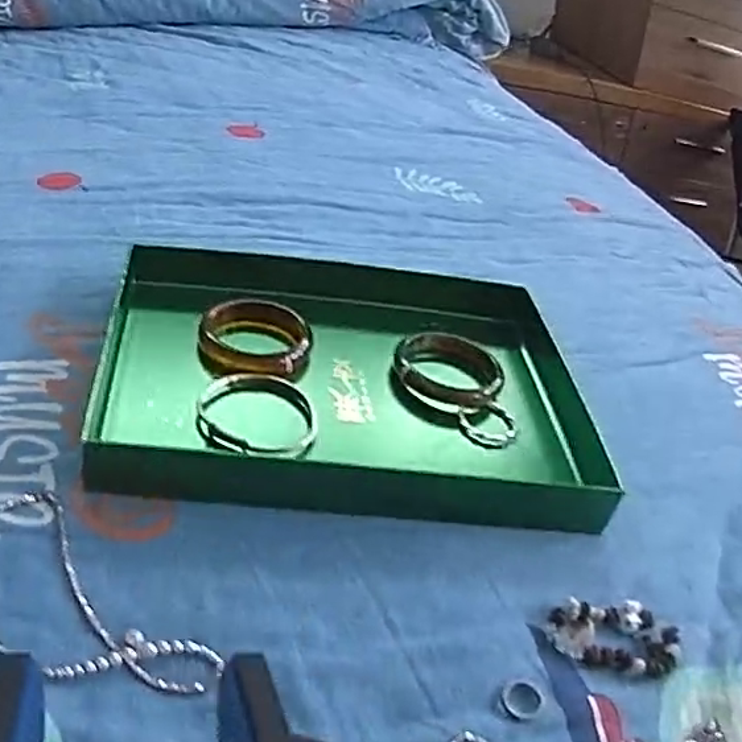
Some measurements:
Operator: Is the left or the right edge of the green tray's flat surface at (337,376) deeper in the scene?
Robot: Right.
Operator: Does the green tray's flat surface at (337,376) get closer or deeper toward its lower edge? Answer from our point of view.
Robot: Closer.
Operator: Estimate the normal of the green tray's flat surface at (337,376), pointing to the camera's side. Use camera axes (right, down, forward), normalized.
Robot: (0.20, -0.79, -0.57)
